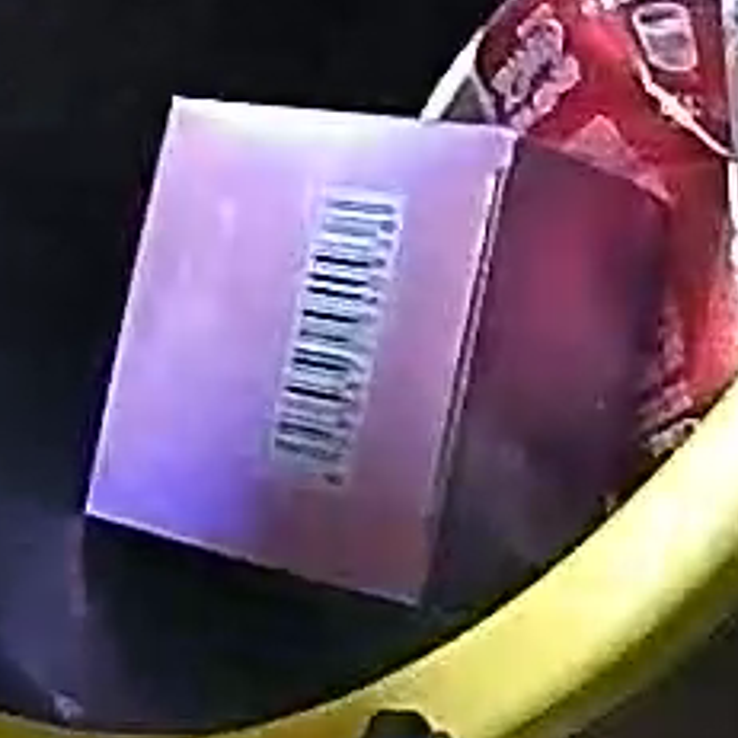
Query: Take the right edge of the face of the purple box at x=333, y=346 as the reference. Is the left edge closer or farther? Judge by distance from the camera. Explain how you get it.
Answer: Normal (right, down, forward): (-0.56, -0.16, -0.81)
Result: farther
